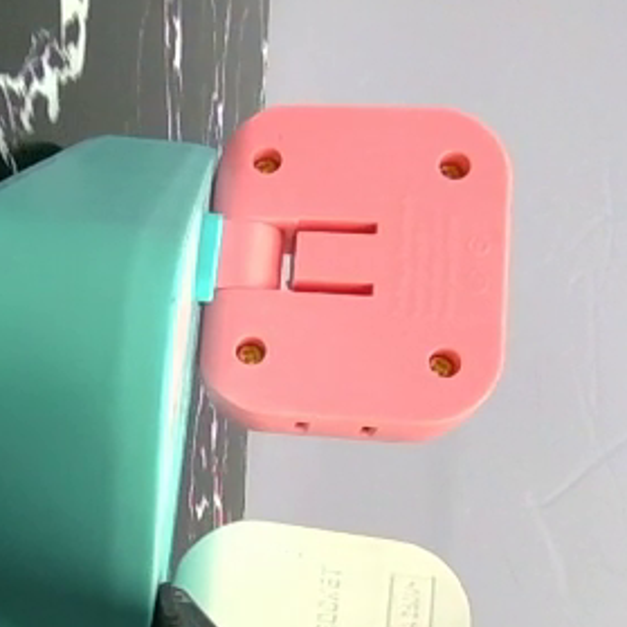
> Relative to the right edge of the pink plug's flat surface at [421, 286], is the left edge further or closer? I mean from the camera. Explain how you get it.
Normal (right, down, forward): [0.11, -0.34, -0.93]
Result: Closer
